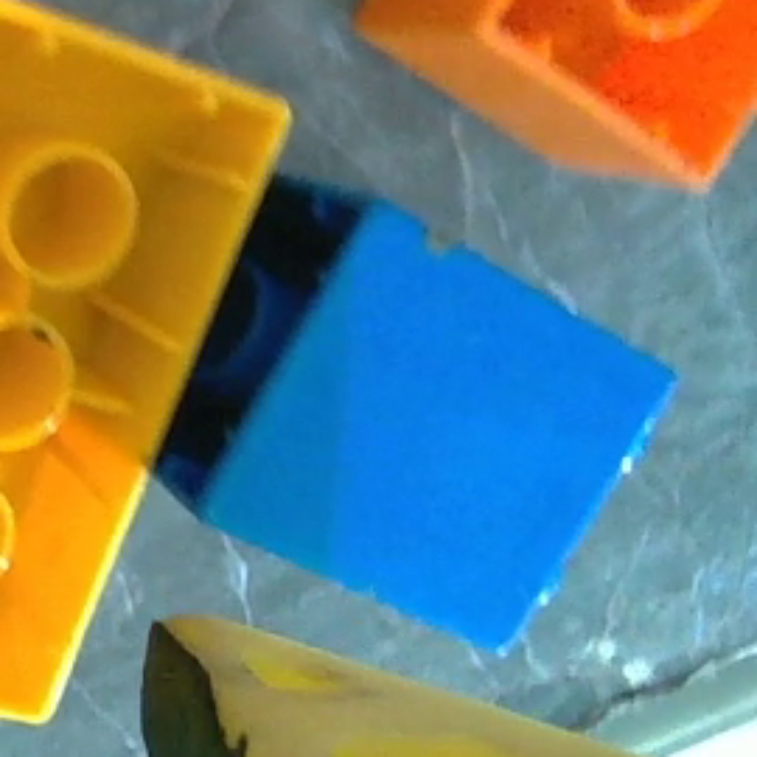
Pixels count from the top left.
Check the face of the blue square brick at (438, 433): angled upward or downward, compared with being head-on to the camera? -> down
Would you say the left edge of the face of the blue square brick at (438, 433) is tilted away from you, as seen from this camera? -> no
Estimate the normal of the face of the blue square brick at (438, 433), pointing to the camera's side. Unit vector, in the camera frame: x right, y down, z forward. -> x=0.55, y=0.33, z=-0.76
